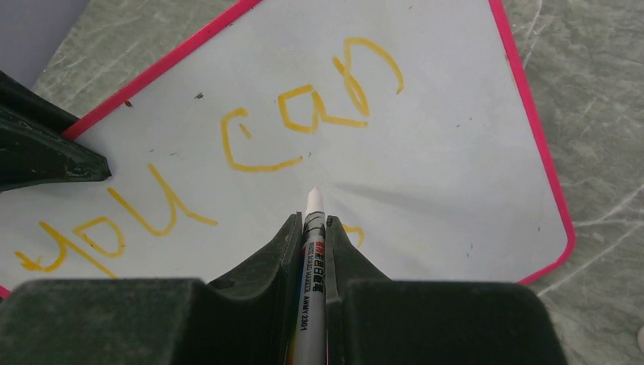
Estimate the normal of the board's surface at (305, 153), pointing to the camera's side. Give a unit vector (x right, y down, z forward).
[0.10, 0.42, -0.90]

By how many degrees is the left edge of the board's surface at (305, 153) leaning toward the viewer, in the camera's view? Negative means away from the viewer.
3

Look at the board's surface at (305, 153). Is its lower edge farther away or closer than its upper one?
Farther away

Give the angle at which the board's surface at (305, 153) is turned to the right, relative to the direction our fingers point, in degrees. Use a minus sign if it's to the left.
8

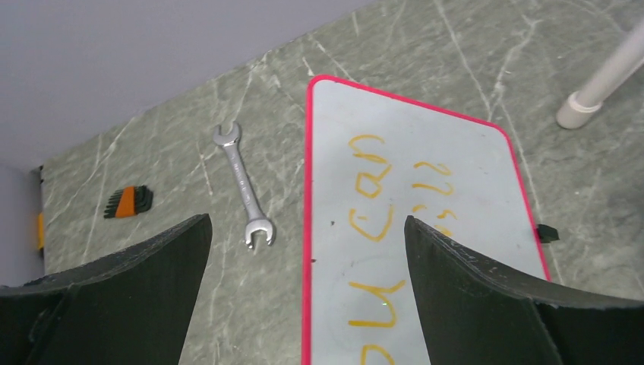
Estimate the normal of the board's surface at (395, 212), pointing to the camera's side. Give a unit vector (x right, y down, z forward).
[0.38, -0.40, -0.84]

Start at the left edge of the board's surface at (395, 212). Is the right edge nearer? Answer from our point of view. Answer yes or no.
No

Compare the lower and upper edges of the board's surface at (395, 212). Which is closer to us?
Lower

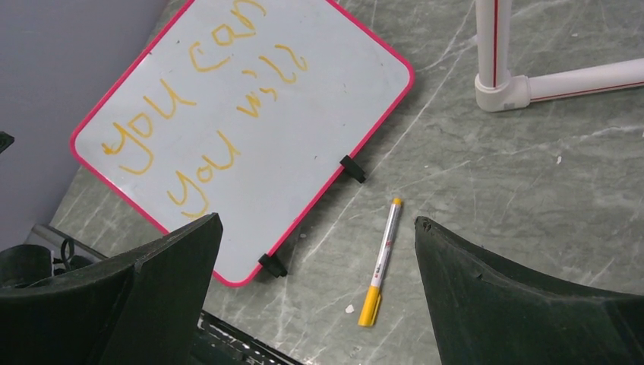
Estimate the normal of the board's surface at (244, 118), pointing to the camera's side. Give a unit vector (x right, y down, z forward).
[0.00, -0.03, -1.00]

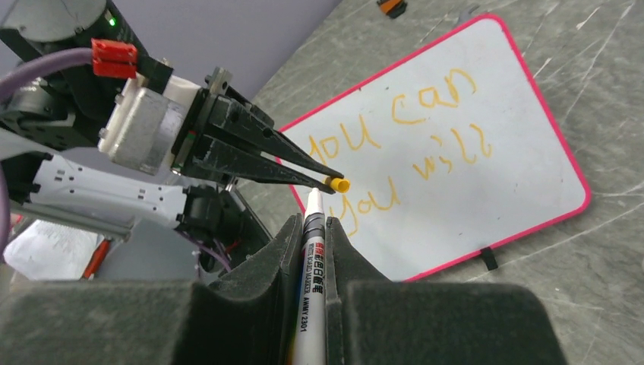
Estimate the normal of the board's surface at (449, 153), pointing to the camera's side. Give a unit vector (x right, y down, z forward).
[-0.23, 0.10, -0.97]

